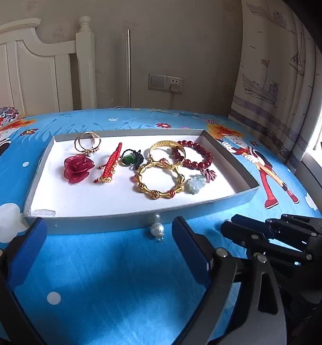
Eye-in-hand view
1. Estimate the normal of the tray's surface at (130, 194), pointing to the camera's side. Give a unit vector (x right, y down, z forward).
(0.19, -0.75, -0.63)
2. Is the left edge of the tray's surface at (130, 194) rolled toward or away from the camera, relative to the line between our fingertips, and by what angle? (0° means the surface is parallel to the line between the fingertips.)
2° away
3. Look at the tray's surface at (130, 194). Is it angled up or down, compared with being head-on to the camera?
up
